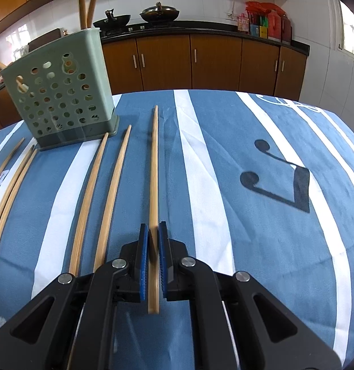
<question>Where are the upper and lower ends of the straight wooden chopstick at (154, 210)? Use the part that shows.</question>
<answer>(154, 105) and (153, 313)</answer>
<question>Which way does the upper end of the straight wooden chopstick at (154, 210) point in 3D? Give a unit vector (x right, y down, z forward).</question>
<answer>[-0.08, -0.77, 0.63]</answer>
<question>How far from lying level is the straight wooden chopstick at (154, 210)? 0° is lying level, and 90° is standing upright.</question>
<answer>0°</answer>
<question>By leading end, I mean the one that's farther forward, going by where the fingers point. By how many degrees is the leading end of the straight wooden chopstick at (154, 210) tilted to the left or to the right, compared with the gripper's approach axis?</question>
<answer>1° right</answer>
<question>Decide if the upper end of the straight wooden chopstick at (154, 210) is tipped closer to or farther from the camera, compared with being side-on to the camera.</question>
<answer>Farther</answer>
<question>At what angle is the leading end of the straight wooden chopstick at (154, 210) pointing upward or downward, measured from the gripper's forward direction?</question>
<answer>35° up</answer>
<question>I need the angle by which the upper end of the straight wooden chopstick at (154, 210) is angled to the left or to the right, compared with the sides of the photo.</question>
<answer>1° right</answer>
